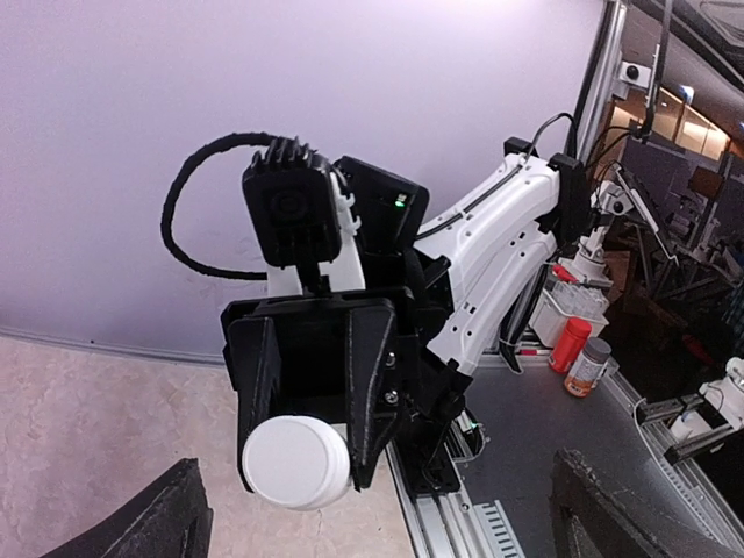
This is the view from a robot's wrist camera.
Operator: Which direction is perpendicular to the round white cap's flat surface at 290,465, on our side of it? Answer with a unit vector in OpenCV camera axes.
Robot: x=-0.10, y=-0.40, z=-0.91
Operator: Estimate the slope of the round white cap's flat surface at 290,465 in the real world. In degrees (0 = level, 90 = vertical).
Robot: 43°
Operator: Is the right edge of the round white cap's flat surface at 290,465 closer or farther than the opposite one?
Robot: closer
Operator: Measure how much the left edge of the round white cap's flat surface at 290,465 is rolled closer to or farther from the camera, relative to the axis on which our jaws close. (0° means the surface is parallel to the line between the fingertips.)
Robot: 5° farther
